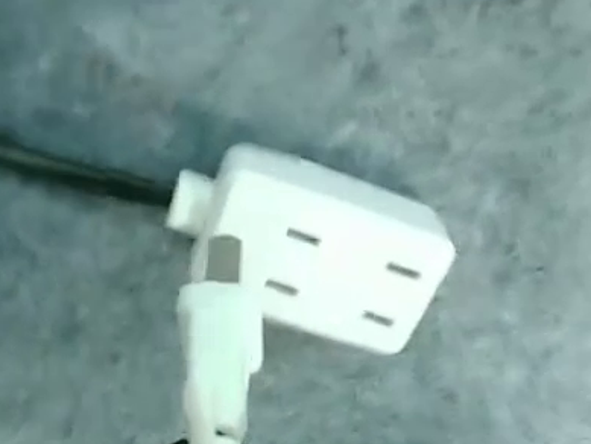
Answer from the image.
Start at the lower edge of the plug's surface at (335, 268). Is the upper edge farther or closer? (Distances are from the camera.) Closer.
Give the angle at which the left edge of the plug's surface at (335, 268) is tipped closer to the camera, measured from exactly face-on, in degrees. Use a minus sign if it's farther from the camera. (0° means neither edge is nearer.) 8
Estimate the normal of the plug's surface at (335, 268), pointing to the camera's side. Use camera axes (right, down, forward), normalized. (0.07, 0.39, -0.92)
